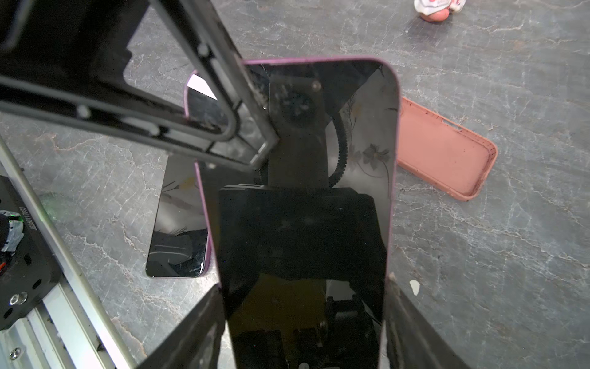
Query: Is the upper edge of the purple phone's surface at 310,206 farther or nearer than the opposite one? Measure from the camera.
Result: Nearer.
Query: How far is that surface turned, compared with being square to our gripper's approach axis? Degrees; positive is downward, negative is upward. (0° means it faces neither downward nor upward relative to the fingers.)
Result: -11
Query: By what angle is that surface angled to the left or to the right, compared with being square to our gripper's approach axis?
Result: To the right by 2°.
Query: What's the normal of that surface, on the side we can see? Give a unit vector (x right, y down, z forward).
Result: [0.01, 0.30, -0.96]
